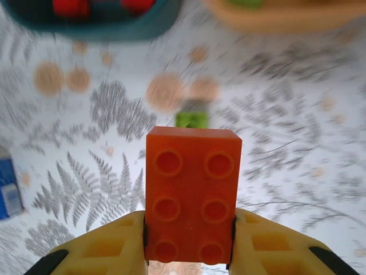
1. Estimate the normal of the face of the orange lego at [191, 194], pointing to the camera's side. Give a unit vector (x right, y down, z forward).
x=-0.03, y=0.18, z=-0.98
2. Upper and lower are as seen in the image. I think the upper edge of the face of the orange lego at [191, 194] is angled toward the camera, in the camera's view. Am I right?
yes
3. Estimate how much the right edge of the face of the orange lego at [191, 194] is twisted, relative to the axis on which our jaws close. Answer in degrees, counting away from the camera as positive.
-1
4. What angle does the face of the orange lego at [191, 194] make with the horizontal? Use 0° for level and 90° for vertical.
11°
